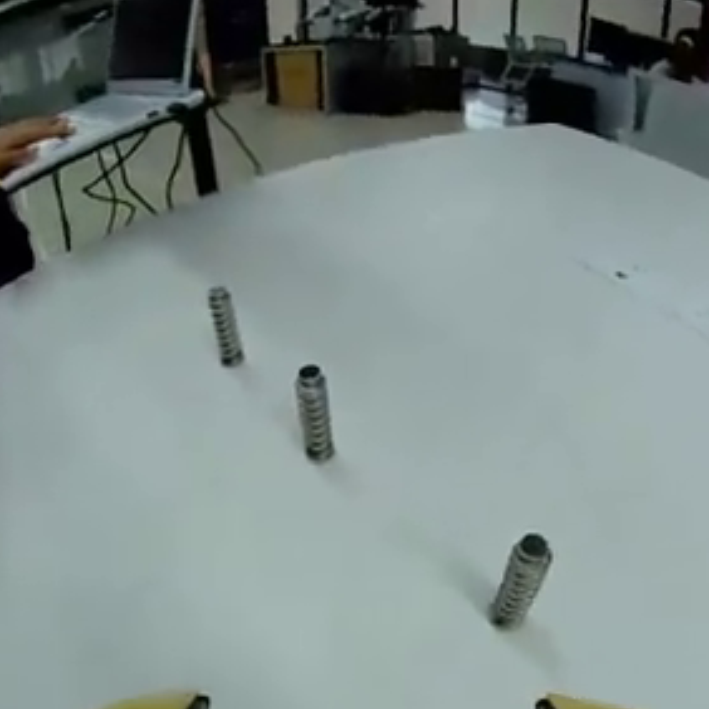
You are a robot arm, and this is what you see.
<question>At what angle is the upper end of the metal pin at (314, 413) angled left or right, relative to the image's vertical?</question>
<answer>8° left</answer>
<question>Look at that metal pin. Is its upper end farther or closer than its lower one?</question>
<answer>closer</answer>
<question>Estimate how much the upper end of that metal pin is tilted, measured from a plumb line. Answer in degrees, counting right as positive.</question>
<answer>0</answer>
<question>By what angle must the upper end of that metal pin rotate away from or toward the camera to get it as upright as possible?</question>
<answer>turn it 1° away from the camera</answer>
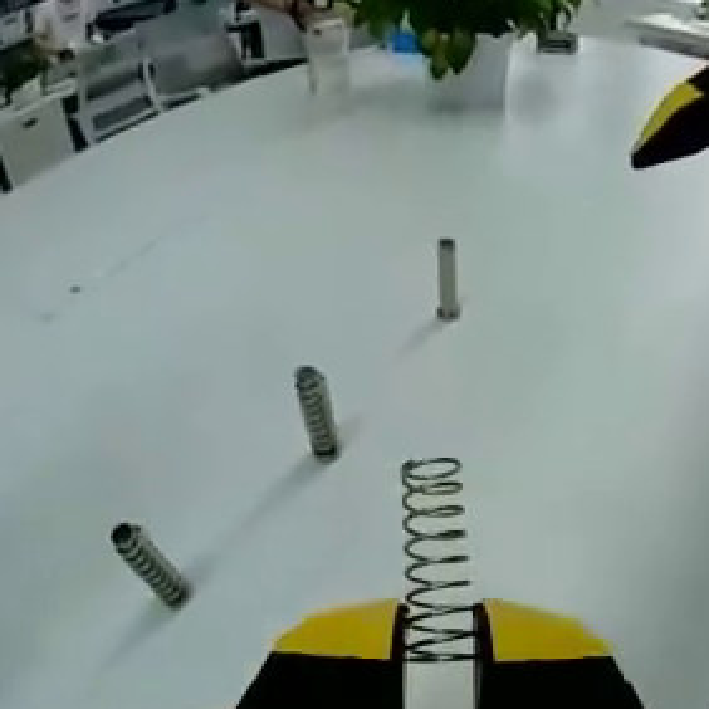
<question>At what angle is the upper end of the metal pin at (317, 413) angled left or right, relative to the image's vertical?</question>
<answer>14° left</answer>
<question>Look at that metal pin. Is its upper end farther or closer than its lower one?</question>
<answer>closer</answer>
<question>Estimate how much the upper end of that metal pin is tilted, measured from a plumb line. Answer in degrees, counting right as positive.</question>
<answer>2</answer>
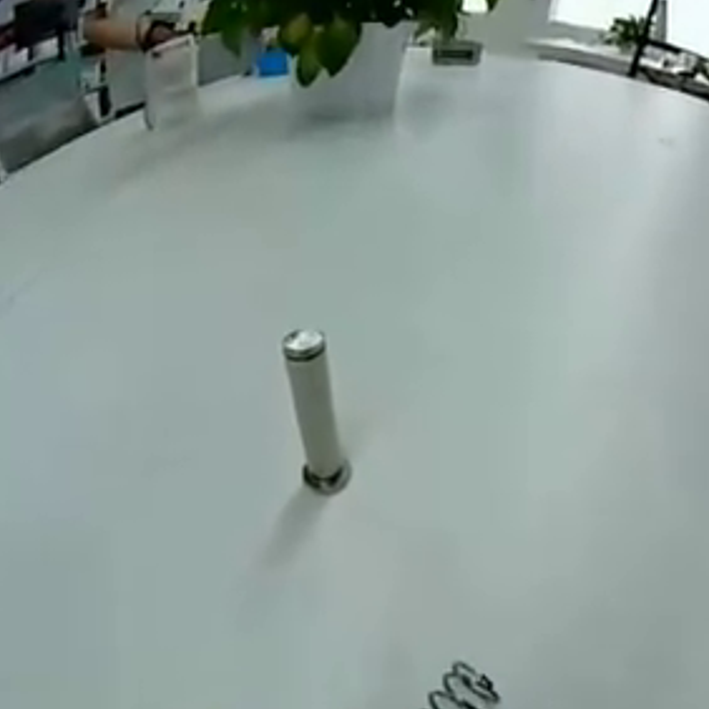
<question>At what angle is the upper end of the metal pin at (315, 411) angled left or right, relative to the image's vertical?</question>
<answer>9° left</answer>
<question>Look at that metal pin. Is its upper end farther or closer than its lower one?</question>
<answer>closer</answer>
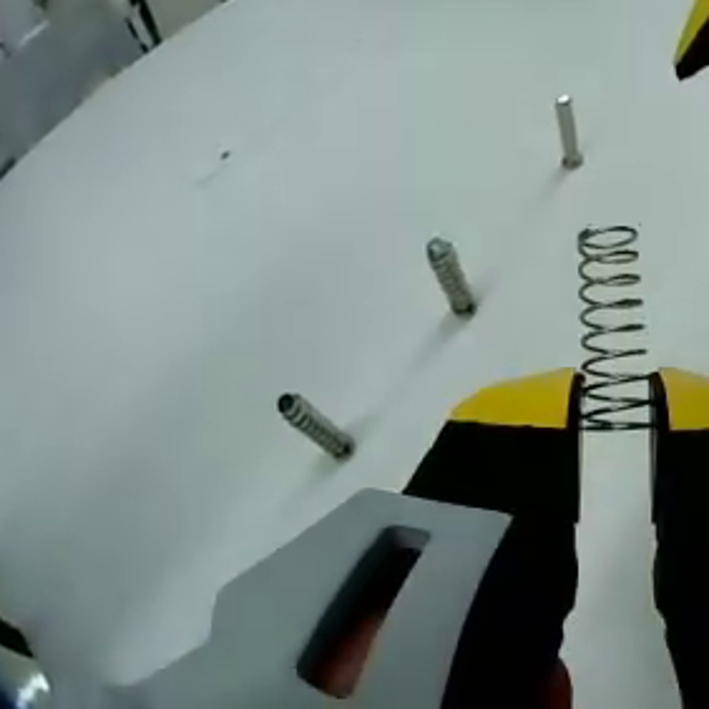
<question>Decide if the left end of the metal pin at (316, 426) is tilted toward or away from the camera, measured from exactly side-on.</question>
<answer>toward</answer>
